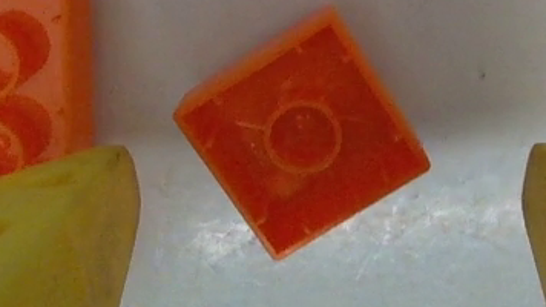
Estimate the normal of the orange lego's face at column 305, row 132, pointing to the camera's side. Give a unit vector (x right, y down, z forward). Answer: (-0.07, 0.38, -0.92)
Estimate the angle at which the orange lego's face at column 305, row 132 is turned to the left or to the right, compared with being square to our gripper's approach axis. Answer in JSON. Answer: {"direction": "right", "degrees": 1}
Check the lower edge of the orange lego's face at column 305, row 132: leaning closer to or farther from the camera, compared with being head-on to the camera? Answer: farther
